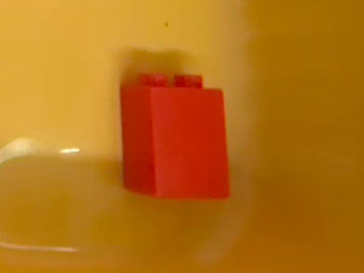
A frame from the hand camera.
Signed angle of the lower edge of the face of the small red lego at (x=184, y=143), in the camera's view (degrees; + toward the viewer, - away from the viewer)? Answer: -6
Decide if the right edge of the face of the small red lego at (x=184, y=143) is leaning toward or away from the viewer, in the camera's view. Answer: away
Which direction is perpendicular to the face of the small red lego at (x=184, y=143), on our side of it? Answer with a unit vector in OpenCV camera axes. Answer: [0.67, 0.06, -0.74]
